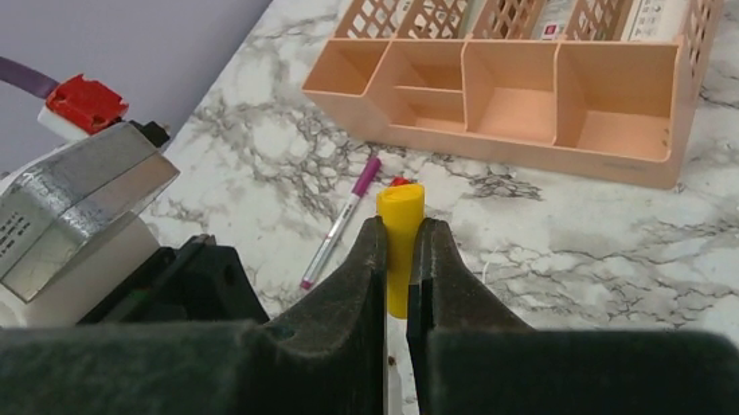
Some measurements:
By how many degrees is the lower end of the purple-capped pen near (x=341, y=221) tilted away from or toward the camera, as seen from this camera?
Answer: 5 degrees toward
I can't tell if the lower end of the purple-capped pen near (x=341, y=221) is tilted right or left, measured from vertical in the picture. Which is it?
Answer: left
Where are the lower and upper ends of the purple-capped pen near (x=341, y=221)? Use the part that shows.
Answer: (x=303, y=288) and (x=377, y=157)
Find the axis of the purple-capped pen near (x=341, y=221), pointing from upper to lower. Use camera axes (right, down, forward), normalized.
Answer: [-0.48, 0.87, -0.14]
